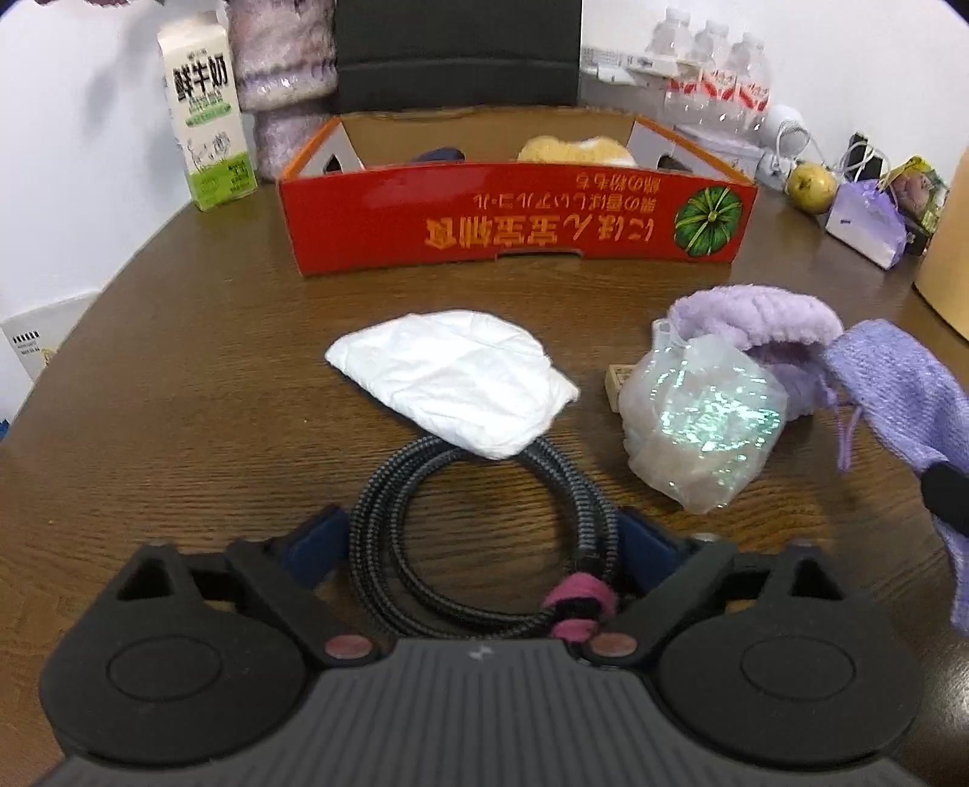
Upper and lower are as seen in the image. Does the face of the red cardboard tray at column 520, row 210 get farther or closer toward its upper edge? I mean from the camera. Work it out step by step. Normal (right, down, forward): (0.13, 0.74, -0.66)
Result: closer
